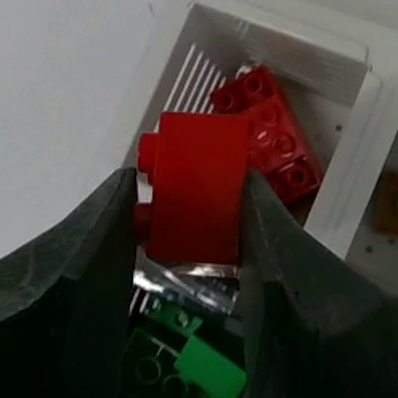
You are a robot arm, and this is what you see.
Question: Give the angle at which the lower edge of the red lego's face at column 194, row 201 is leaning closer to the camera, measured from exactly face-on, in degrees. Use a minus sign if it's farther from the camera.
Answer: 1

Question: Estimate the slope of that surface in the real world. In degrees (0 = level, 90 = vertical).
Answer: 15°

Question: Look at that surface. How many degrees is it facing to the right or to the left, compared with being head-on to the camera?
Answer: 0°

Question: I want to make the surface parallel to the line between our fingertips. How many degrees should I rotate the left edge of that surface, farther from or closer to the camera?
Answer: turn it 2° farther from the camera

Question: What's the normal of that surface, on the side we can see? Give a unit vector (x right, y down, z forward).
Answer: x=0.01, y=-0.02, z=-1.00

